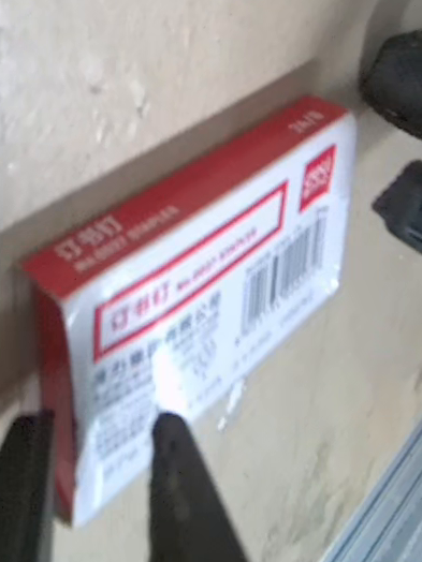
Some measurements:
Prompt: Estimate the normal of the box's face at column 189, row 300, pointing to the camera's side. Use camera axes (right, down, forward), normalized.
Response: x=0.75, y=0.42, z=-0.50

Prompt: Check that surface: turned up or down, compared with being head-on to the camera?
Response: Down.

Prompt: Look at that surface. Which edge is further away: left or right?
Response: The right edge.

